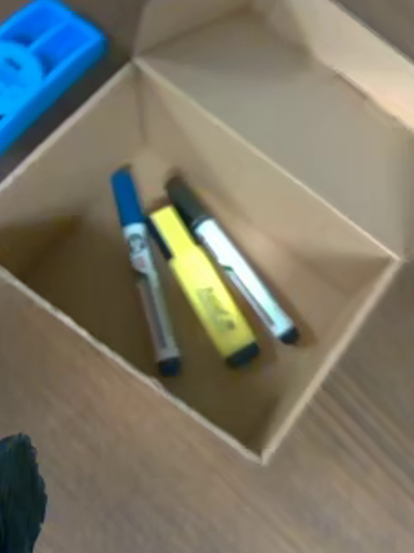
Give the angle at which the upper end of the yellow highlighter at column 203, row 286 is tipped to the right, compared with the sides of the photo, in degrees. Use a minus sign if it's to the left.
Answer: -31
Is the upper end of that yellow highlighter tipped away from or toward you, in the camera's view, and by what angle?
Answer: 10° away
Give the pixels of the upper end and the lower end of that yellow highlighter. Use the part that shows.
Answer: column 157, row 210 and column 248, row 362
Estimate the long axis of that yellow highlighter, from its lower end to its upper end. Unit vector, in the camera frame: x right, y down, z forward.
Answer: [-0.51, -0.84, 0.18]
